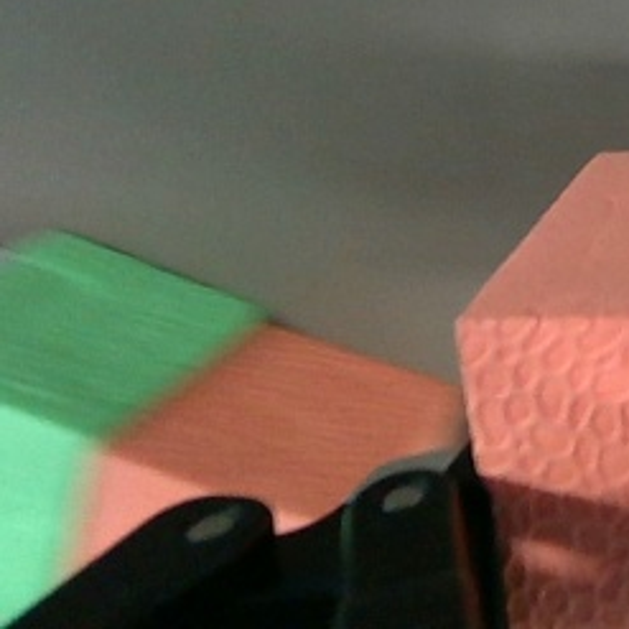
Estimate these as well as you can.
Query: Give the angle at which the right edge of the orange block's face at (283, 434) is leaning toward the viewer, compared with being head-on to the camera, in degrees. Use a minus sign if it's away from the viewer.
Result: -6
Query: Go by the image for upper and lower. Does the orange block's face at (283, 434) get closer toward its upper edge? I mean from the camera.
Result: No.
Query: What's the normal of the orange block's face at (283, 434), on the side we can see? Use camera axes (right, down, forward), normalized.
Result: (0.10, -0.81, -0.57)
